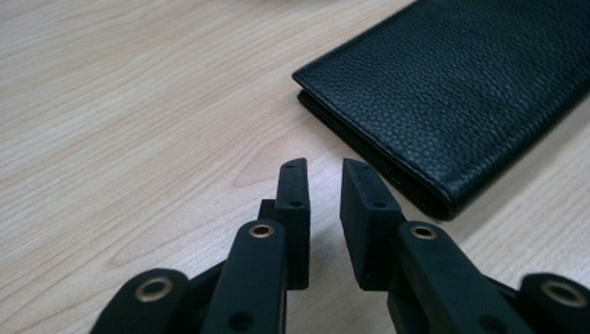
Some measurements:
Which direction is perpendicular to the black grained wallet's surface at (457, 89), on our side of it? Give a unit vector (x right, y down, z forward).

(-0.13, -0.55, -0.83)

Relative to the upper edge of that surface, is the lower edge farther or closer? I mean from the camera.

Closer.

